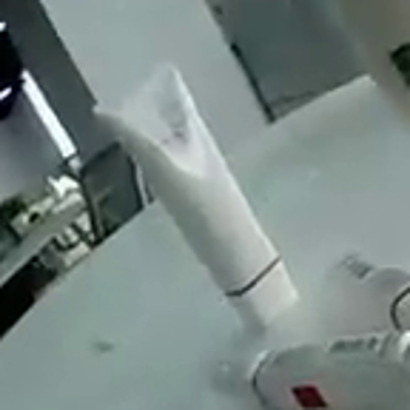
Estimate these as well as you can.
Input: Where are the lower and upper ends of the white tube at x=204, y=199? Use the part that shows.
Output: x=278, y=318 and x=133, y=82
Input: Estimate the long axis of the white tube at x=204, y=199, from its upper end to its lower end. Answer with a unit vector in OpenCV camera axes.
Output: (0.53, 0.83, 0.15)
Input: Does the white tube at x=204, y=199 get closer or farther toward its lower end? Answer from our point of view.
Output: Farther.
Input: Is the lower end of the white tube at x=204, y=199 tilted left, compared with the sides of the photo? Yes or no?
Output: No.
